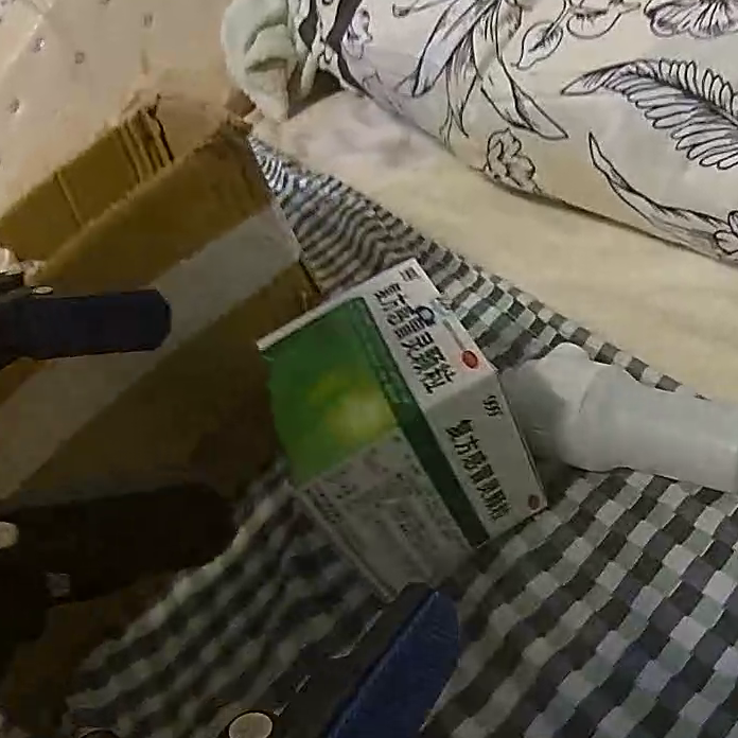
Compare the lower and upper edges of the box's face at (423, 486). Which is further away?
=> the lower edge
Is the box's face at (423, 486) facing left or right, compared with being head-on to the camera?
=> right
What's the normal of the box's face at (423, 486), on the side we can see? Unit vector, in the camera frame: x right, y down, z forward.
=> (0.29, 0.51, -0.81)
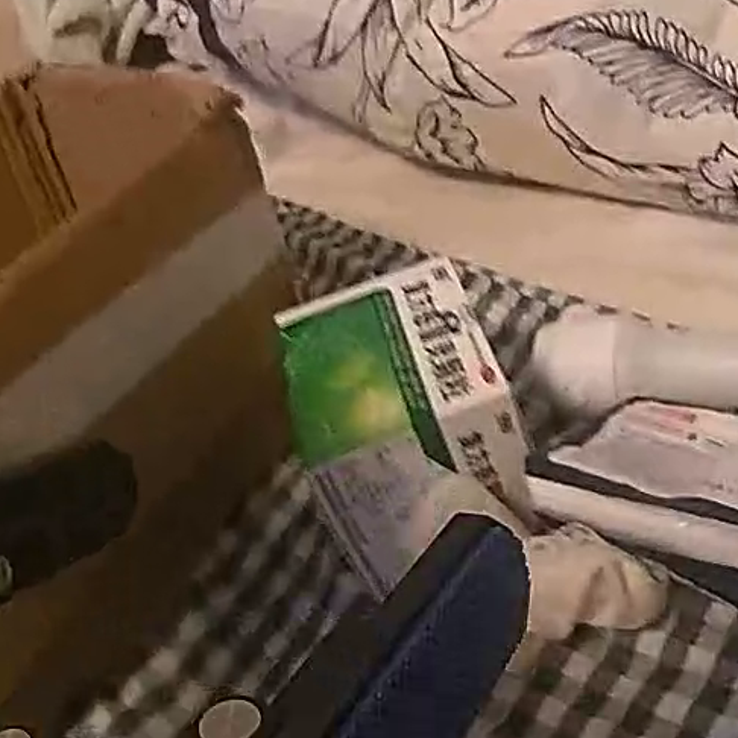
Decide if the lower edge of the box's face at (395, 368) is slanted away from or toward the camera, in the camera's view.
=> toward the camera
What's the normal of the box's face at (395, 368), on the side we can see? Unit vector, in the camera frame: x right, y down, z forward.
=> (-0.32, -0.72, -0.61)
